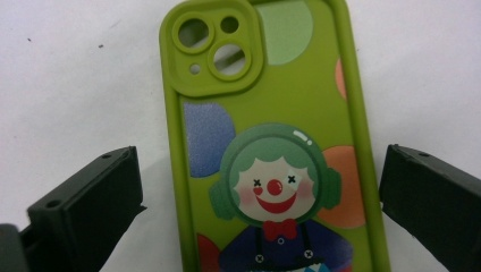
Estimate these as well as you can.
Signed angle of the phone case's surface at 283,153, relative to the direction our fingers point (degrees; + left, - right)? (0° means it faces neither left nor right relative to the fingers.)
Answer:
5
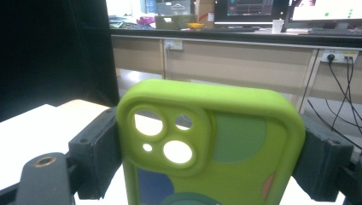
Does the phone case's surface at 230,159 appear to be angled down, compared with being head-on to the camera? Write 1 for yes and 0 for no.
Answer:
1
